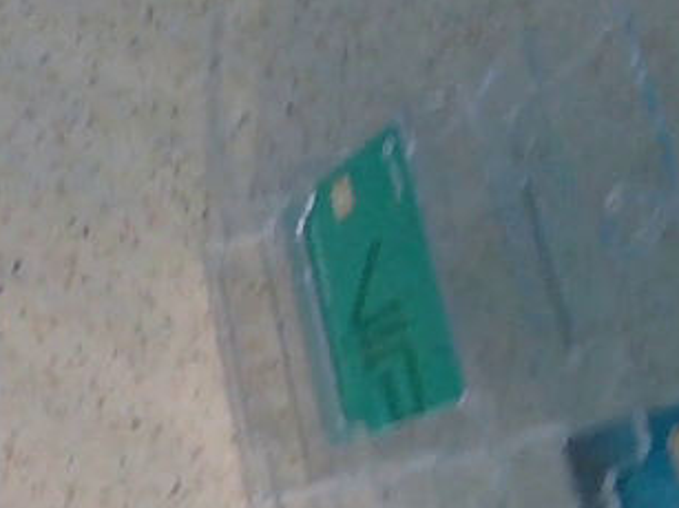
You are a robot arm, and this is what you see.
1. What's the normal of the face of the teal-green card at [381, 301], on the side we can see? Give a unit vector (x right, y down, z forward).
[-0.73, -0.10, -0.67]
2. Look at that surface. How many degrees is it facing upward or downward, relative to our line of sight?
upward by 6°
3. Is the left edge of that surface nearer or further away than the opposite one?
further away
